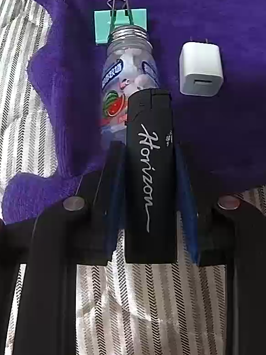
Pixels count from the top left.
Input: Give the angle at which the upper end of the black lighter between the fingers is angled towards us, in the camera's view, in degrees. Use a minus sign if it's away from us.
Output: -8
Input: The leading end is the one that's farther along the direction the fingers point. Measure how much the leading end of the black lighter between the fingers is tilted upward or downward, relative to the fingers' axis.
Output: up by 47 degrees
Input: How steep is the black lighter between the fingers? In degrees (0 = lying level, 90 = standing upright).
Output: 7 degrees
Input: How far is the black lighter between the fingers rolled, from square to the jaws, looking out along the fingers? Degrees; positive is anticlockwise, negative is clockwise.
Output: 1
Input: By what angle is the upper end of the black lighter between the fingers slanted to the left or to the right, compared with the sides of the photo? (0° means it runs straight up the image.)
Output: left by 1 degree
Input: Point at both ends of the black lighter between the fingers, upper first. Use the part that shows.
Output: (148, 88) and (151, 263)
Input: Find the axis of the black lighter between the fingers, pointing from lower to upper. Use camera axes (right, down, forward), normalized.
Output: x=0.00, y=-0.99, z=0.12
